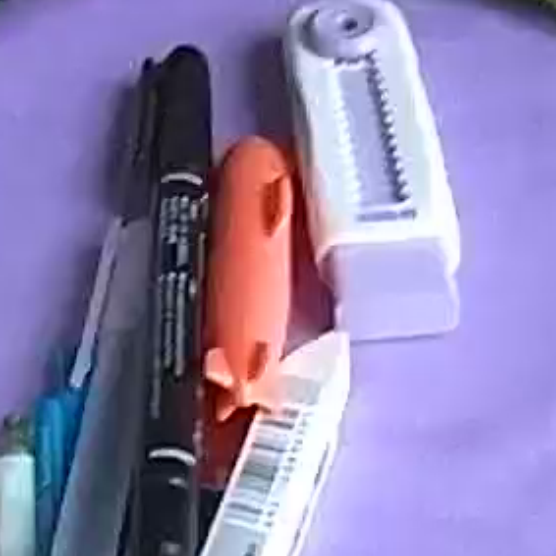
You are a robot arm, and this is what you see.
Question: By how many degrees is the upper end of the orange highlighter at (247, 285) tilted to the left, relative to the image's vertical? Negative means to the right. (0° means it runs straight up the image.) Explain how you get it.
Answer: Ends: upper (257, 136); lower (235, 435)
Result: -4

